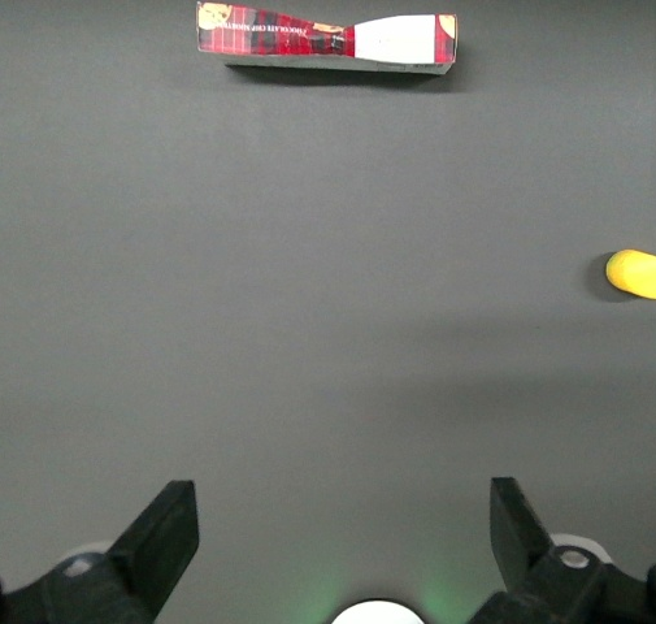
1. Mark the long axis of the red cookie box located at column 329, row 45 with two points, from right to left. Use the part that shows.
column 456, row 52 and column 197, row 39
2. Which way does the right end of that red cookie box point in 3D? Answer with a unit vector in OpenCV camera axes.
(1.00, 0.04, -0.08)
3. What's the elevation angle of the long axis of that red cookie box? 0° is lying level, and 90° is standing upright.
0°.
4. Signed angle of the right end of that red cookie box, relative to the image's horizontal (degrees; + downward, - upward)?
3
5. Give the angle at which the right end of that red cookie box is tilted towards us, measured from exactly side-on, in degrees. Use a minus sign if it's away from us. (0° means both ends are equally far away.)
5
